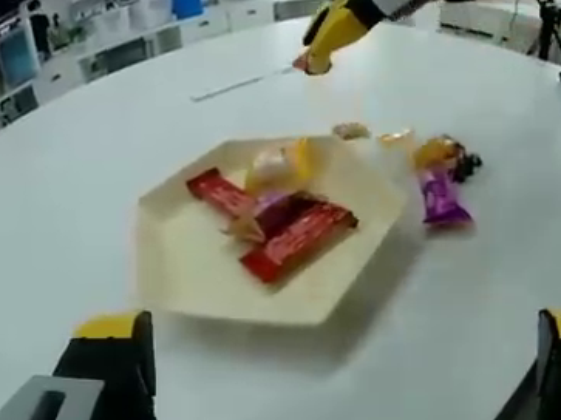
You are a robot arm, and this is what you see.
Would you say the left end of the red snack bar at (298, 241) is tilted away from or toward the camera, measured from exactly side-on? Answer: toward the camera
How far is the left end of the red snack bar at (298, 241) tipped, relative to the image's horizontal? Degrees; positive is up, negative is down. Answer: -38
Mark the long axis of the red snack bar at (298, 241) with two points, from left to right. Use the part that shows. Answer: (251, 276) and (345, 204)
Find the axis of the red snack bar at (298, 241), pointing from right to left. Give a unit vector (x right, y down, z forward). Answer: [-0.76, 0.52, -0.40]
